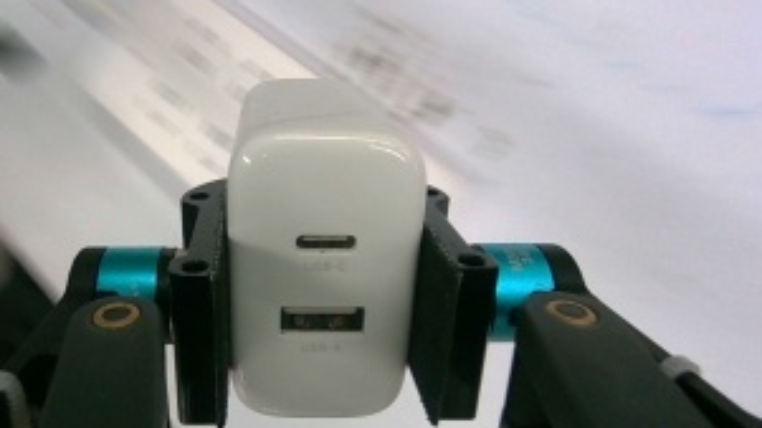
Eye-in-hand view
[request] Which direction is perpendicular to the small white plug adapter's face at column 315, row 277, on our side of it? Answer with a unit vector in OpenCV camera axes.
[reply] (0.20, 0.34, -0.92)
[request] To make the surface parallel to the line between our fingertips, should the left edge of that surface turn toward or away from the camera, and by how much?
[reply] turn it 1° toward the camera
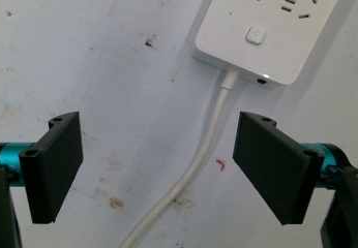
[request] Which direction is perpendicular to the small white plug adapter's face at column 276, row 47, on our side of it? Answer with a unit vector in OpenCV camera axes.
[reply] (0.04, 0.04, -1.00)
